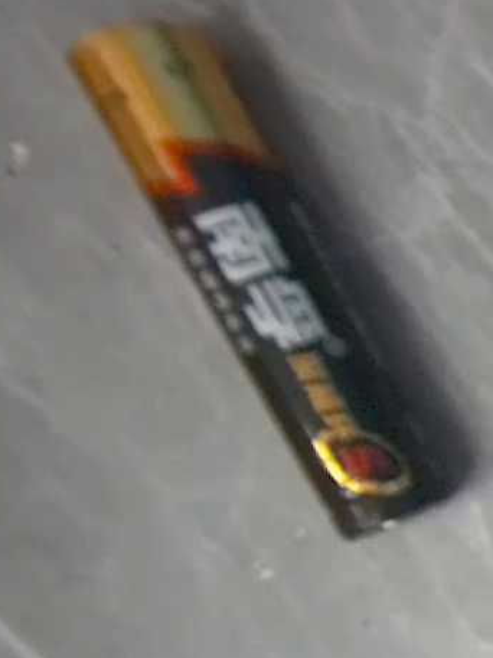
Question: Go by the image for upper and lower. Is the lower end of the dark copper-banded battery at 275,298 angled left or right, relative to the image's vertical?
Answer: right

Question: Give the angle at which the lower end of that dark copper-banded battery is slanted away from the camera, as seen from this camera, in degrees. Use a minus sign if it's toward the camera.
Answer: -17

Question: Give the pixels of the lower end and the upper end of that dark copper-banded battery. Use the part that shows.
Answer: 396,522 and 127,24

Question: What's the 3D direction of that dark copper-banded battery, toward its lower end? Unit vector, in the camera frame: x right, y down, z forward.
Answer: [0.36, 0.89, -0.27]

